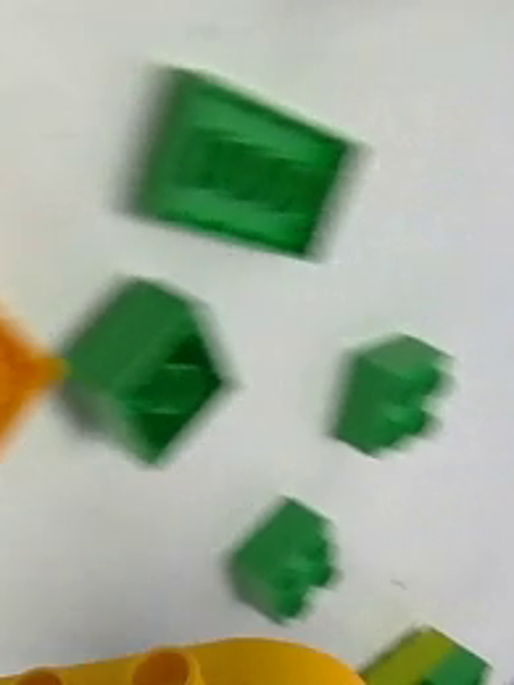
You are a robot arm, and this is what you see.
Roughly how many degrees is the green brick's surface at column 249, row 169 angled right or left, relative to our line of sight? Right by 48°
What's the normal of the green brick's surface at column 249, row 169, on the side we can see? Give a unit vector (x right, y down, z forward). x=0.72, y=0.37, z=-0.59
